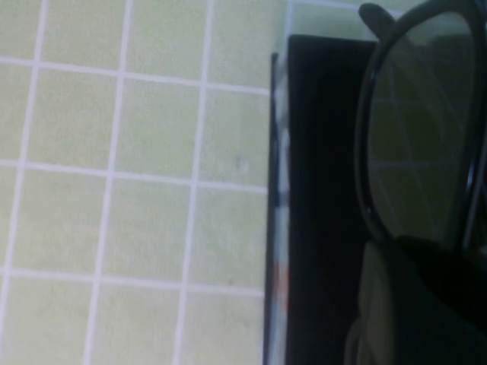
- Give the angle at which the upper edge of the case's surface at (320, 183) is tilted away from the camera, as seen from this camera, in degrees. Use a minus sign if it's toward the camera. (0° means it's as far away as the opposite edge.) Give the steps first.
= Normal (right, down, forward): x=-0.02, y=-0.17, z=-0.99
Result: 10
